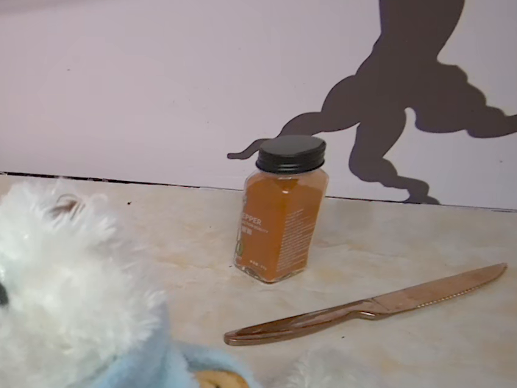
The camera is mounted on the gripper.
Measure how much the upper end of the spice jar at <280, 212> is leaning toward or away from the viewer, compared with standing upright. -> 2° away from the viewer
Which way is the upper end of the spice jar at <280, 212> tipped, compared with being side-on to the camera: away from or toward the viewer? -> Toward the viewer
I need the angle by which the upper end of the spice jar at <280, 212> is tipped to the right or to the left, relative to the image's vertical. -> 13° to the right
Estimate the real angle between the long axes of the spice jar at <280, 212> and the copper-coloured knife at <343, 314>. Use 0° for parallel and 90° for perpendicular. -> 88°
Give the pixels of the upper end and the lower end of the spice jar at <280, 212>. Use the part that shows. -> <297, 135> and <264, 282>
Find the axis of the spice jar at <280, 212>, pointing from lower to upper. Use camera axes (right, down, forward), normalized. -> (0.10, -0.92, -0.37)
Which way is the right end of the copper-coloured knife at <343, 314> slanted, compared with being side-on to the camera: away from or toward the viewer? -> Away from the viewer
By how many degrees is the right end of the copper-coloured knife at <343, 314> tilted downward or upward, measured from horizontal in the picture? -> 14° upward
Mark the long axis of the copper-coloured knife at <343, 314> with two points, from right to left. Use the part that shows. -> <511, 274> and <224, 343>
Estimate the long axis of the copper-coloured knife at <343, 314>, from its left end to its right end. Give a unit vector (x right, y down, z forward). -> (0.81, -0.17, 0.55)
